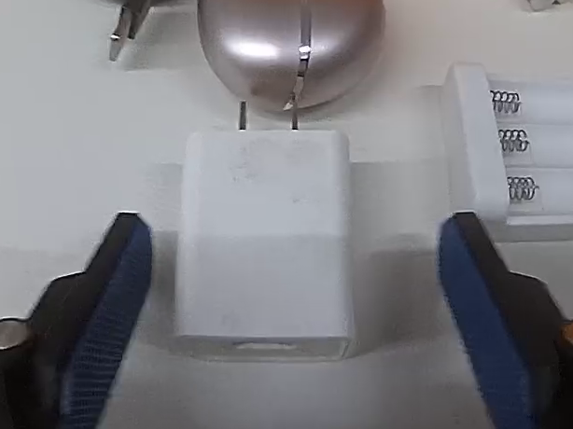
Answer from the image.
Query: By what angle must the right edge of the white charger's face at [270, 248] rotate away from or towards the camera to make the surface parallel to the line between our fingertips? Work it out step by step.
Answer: Normal (right, down, forward): x=-0.01, y=-0.41, z=-0.91
Line between the fingertips: x=1.00, y=0.00, z=0.00
Result: turn it 1 degree away from the camera
